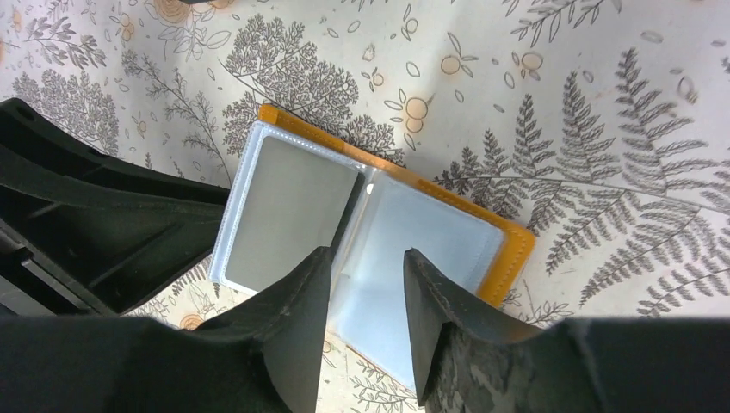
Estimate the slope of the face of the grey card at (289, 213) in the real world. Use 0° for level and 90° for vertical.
18 degrees
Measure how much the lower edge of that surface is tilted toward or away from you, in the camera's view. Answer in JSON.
{"direction": "away", "degrees": 14}
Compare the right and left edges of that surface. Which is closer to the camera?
right
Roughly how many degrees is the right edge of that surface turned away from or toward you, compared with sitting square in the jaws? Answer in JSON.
{"direction": "toward", "degrees": 7}
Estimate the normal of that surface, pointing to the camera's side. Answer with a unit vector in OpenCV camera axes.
(-0.14, 0.21, -0.97)
